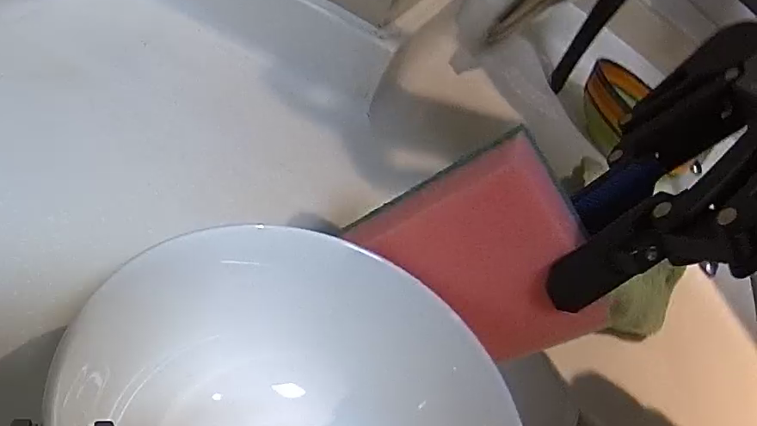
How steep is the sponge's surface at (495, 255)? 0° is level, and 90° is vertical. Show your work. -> Normal (right, down, forward): (-0.13, 0.41, -0.90)
Up: (0.43, -0.69, -0.59)
Result: 79°.
